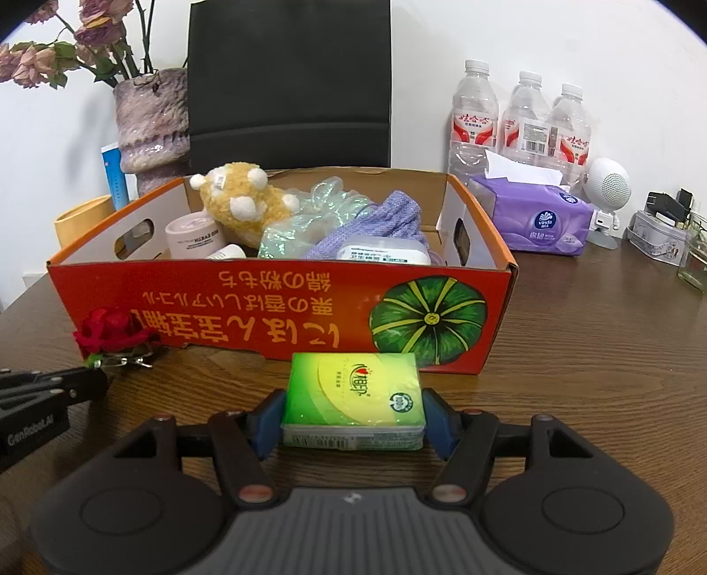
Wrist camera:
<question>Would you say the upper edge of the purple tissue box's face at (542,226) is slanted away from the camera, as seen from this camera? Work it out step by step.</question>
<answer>Normal (right, down, forward): x=-0.02, y=0.51, z=-0.86
Result: no</answer>
